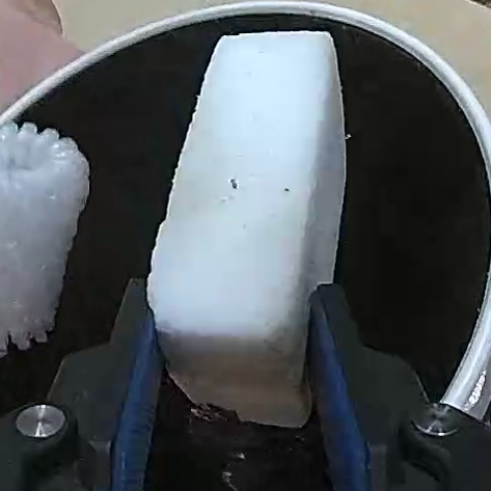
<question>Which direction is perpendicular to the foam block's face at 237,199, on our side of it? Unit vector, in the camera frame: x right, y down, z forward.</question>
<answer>[-0.20, -0.52, -0.83]</answer>
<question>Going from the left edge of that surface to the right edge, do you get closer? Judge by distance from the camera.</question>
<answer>yes</answer>
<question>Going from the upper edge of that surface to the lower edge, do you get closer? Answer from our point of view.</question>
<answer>yes</answer>
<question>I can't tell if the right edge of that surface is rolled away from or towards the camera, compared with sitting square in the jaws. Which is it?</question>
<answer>towards the camera</answer>
